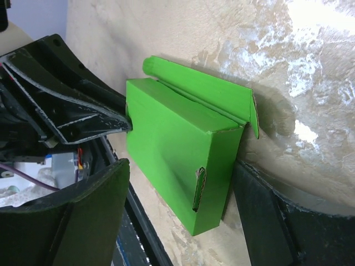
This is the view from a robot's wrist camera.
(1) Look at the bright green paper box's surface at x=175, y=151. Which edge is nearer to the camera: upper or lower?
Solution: Upper
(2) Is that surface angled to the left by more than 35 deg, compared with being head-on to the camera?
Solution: Yep
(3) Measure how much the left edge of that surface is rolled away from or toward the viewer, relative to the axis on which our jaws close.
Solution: Away by 56 deg
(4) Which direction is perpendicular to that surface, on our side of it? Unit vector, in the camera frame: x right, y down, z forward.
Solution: (-0.84, 0.16, -0.52)
